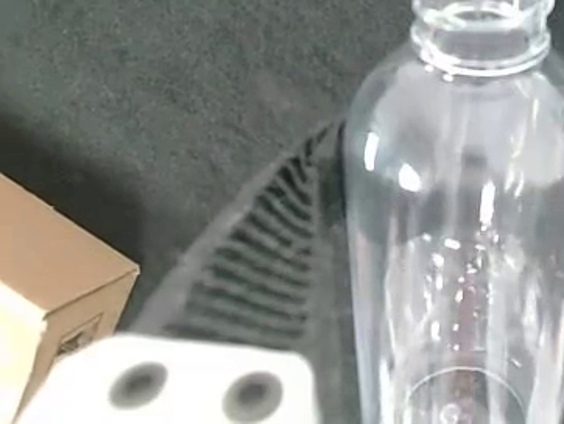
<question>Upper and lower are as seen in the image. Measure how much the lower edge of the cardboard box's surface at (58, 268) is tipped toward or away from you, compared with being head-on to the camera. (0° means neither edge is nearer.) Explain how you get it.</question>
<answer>Normal (right, down, forward): (0.35, -0.83, -0.43)
Result: 55 degrees toward me</answer>
